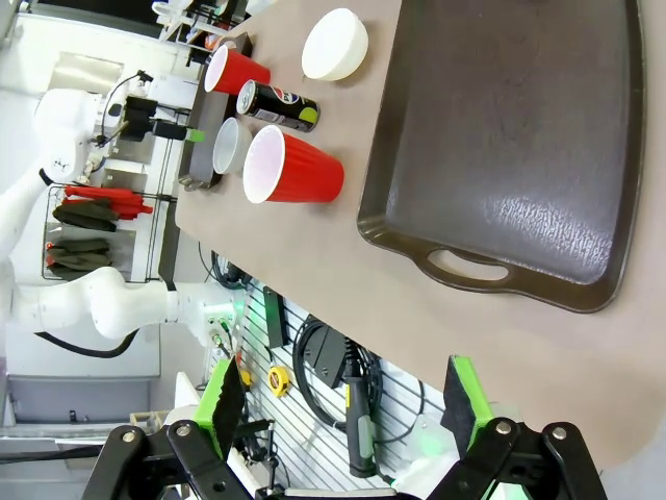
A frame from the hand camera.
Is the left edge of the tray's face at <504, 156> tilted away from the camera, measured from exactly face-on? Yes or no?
Yes.
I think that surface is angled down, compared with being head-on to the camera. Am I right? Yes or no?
No.
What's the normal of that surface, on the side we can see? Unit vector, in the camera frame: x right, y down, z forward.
[-0.77, -0.07, -0.64]
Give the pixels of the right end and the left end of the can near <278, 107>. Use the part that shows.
<317, 120> and <239, 95>
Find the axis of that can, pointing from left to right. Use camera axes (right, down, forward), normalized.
[0.76, 0.07, 0.64]
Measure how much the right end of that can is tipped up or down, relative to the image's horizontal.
Down by 18°.
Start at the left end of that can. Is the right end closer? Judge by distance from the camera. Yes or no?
No.
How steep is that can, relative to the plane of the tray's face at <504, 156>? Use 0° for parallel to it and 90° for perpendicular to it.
90°.
